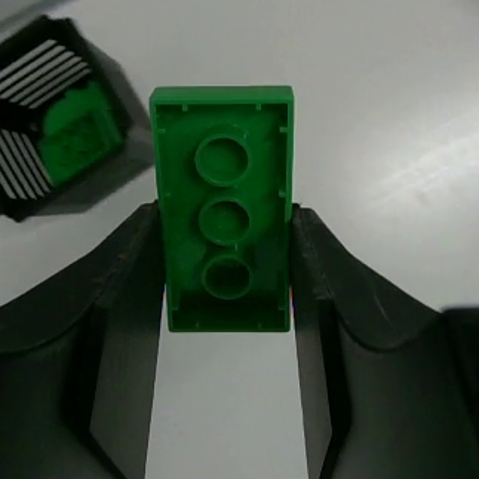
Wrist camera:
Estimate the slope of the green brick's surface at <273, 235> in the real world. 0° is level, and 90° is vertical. 25 deg
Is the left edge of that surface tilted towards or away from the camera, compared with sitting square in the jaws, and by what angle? 0 deg
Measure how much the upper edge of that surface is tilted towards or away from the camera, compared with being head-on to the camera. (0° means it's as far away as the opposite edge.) 29 deg towards the camera
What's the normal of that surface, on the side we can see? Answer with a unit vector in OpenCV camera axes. (-0.02, 0.48, -0.87)
